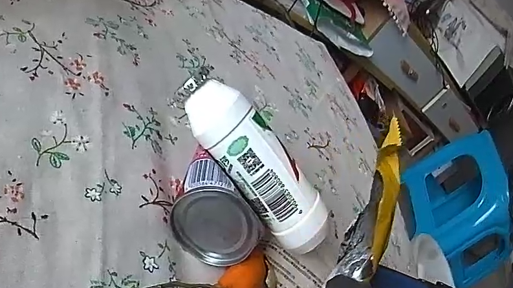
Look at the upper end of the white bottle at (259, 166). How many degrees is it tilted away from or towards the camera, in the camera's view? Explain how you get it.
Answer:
Ends: upper (196, 90); lower (314, 249)
Axis, lower to upper (right, down, forward): (-0.62, -0.75, -0.21)
Result: 15 degrees towards
